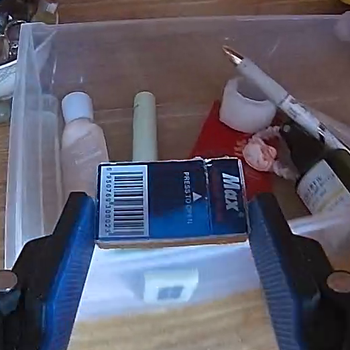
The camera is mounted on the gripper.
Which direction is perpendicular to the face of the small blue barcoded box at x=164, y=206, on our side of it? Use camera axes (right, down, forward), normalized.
[0.01, -0.47, -0.88]
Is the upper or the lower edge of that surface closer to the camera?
lower
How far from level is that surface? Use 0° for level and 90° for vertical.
10 degrees
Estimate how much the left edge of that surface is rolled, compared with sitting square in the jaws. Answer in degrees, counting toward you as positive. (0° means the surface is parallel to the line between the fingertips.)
-1
